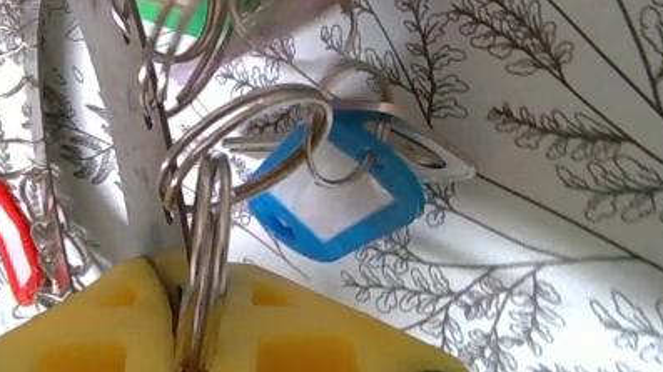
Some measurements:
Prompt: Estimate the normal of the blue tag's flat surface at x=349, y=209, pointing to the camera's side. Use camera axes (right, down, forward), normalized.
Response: x=-0.57, y=0.34, z=-0.75

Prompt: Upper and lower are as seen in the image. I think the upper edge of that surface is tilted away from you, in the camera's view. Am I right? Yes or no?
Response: no

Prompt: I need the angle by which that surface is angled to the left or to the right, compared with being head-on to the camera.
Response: left by 36°

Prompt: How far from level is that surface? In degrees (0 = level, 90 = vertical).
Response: 1°

